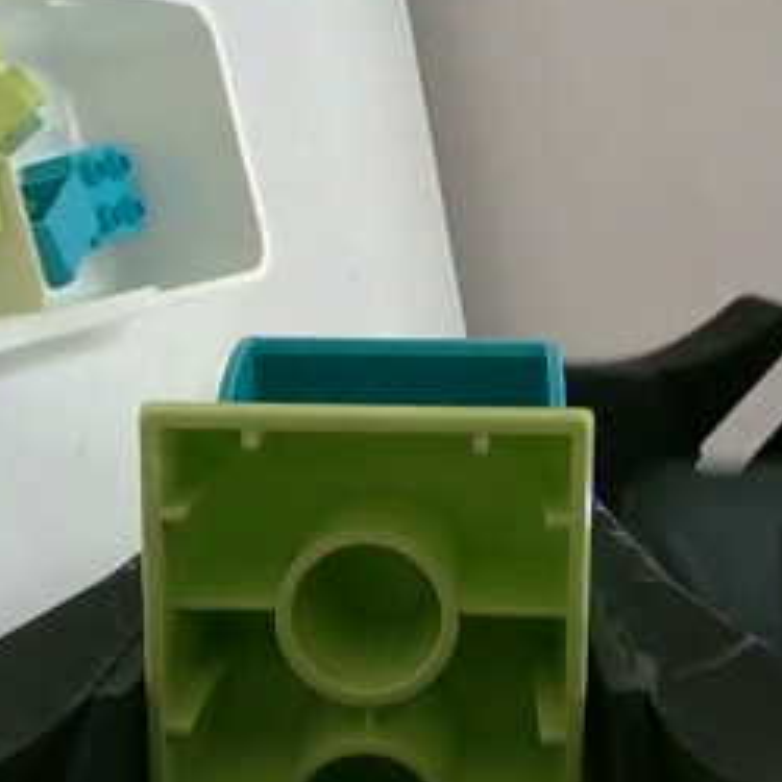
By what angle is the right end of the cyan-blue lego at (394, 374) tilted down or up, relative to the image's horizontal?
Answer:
0°
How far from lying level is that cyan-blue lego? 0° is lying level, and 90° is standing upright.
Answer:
71°
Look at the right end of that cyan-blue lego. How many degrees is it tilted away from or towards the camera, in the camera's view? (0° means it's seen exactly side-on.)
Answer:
6° towards the camera
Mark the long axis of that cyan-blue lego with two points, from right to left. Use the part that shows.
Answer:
(564, 375) and (220, 373)
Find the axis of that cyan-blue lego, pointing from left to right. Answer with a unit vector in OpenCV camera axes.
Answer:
x=0.99, y=0.01, z=-0.10
